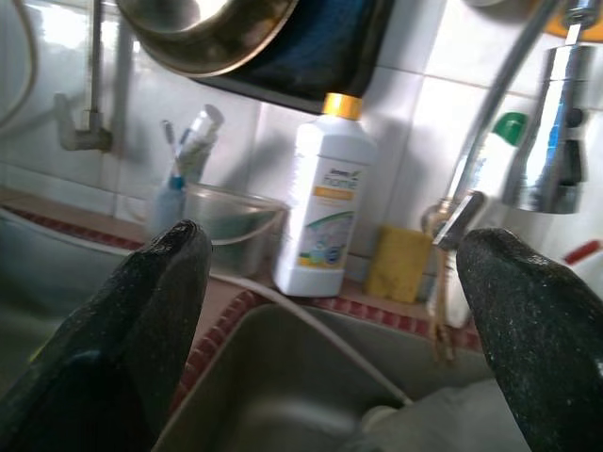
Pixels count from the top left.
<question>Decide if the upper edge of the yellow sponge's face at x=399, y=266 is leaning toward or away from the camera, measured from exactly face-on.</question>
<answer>Toward the camera</answer>
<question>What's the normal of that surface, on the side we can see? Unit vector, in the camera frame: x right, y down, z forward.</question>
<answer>[-0.13, 0.19, -0.97]</answer>
